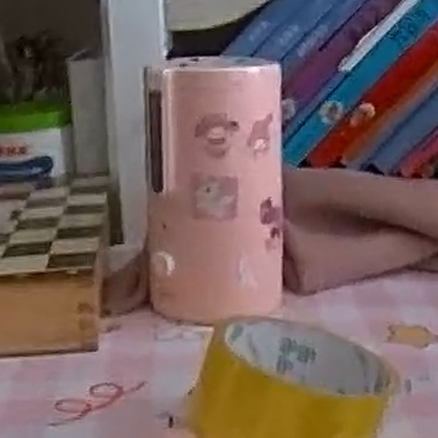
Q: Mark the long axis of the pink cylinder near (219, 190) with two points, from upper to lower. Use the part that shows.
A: (220, 57) and (218, 323)
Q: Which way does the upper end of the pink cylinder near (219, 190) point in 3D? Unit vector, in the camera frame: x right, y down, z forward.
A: x=0.01, y=-0.97, z=-0.25
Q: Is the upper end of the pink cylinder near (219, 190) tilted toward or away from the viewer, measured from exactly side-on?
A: toward
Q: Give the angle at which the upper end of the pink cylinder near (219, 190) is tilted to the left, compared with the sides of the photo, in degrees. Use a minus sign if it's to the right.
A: 0
